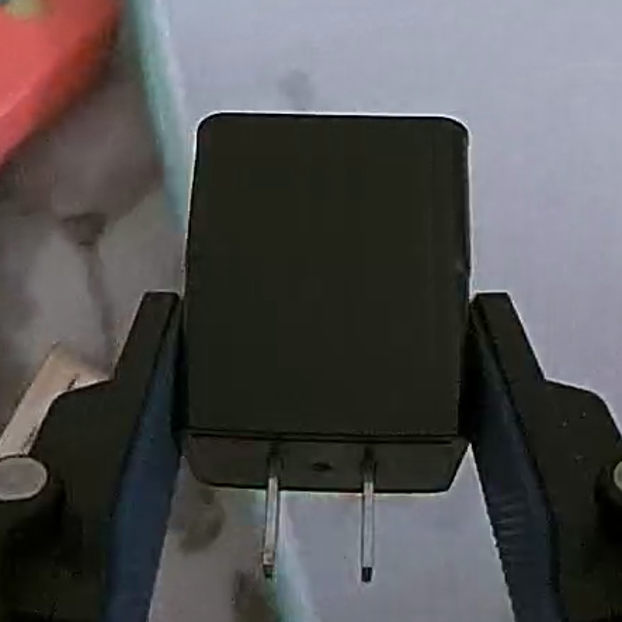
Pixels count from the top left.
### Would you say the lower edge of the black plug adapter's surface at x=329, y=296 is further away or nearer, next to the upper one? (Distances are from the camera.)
nearer

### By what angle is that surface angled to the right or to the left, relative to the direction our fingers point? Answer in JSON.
{"direction": "left", "degrees": 4}

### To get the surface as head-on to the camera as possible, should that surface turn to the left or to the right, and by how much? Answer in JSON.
{"turn": "right", "degrees": 1}

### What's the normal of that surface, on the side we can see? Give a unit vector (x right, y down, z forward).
[-0.04, -0.26, -0.96]

